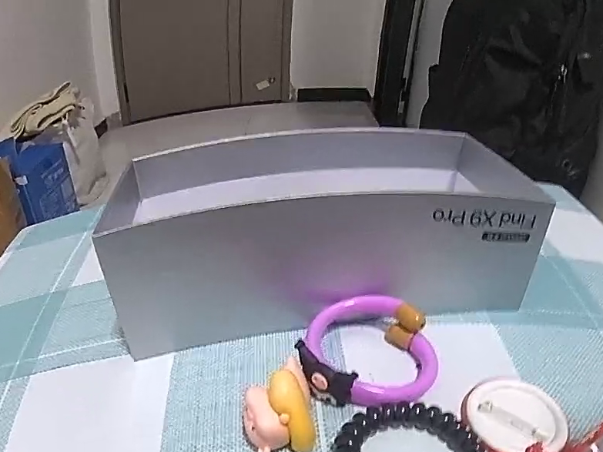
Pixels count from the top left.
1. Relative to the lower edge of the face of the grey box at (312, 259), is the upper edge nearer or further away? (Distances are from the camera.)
Nearer
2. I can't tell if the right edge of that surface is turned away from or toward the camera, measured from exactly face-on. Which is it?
Away
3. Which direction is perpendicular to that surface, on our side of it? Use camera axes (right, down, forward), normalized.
[0.15, 0.43, -0.89]
